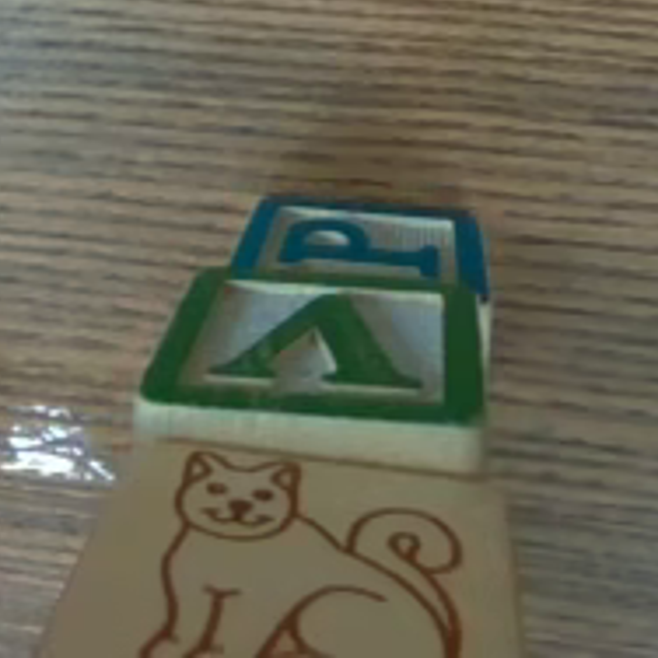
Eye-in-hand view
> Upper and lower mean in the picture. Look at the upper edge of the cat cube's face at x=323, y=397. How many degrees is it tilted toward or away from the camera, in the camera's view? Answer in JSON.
{"direction": "away", "degrees": 59}
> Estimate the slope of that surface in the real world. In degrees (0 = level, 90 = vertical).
87°.
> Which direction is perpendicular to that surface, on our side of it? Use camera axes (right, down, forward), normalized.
x=-0.04, y=-0.89, z=-0.46
